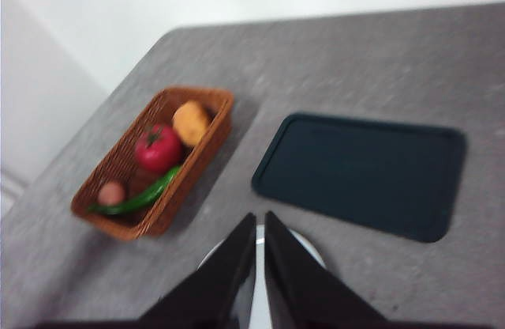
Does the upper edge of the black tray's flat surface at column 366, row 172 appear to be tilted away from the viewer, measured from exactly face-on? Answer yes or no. Yes.
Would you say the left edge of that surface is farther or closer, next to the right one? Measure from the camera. Farther.
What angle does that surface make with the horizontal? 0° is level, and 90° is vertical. 0°.
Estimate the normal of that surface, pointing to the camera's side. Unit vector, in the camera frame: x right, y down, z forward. [-0.40, -0.58, -0.71]
